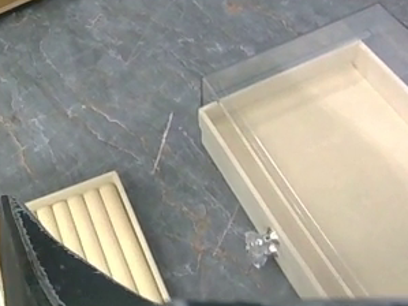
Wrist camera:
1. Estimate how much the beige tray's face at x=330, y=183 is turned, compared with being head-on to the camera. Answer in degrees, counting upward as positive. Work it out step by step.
Normal (right, down, forward): (-0.01, -0.45, -0.89)
Result: 24
